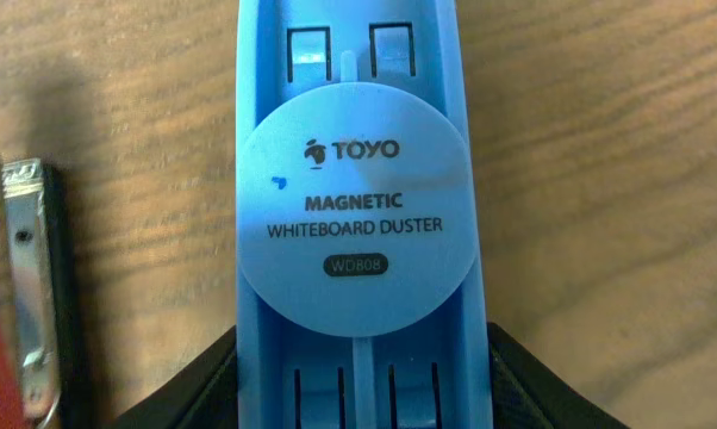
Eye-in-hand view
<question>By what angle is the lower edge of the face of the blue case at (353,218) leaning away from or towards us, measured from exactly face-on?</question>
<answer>6° towards</answer>
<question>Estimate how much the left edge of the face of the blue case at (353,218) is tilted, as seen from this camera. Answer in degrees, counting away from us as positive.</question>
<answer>3</answer>
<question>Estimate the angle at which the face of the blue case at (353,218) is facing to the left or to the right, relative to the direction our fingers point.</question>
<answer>0°</answer>
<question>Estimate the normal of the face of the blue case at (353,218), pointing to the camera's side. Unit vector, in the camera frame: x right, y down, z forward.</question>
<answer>x=-0.04, y=-0.12, z=-0.99</answer>
